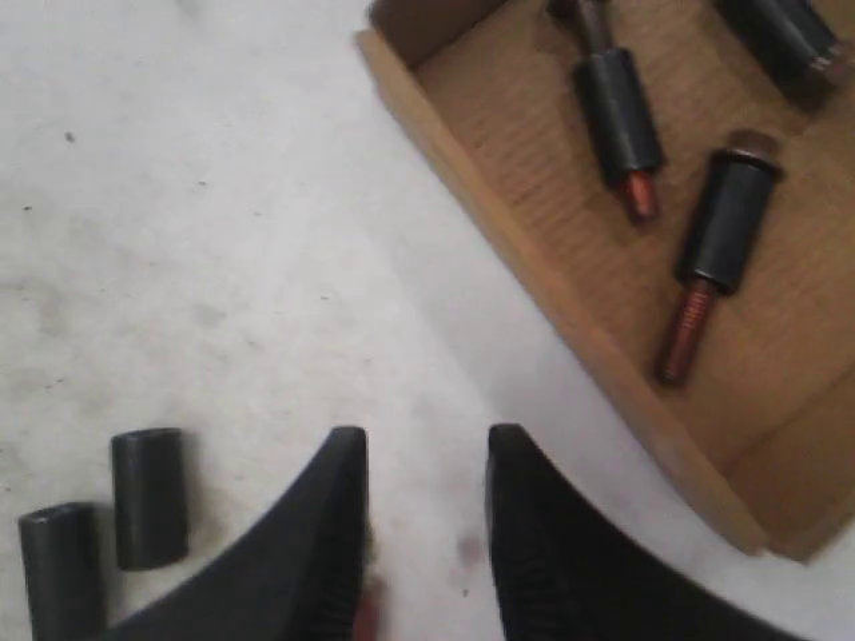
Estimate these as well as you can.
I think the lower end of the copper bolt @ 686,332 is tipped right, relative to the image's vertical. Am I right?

no

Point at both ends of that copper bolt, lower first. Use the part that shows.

665,384 and 707,280

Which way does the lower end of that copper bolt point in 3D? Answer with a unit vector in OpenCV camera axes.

[-0.37, 0.93, 0.05]

